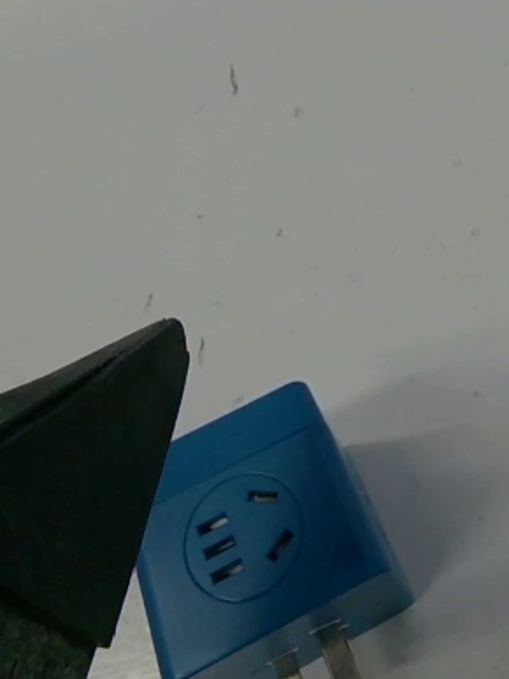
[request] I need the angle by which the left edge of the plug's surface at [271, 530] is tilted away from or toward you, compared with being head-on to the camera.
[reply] 17 deg away
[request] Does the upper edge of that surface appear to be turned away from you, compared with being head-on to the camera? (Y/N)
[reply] Y
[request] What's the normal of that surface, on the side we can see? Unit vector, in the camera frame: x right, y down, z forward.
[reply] x=-0.30, y=-0.45, z=-0.84
